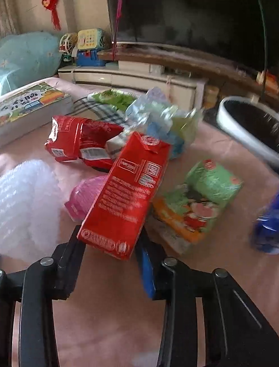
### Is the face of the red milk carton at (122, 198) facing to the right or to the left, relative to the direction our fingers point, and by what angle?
right by 1 deg

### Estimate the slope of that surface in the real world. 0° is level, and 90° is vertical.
15 deg

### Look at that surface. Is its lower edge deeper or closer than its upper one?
closer

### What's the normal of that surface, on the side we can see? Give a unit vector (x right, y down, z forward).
[0.19, -0.42, -0.89]

